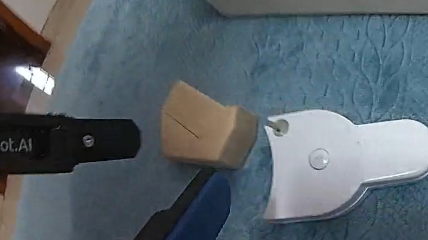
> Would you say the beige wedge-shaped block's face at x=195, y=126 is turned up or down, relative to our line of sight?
Up.
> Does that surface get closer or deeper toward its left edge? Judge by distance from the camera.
Deeper.
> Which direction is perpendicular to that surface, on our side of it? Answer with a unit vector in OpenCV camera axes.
[-0.58, -0.31, -0.75]
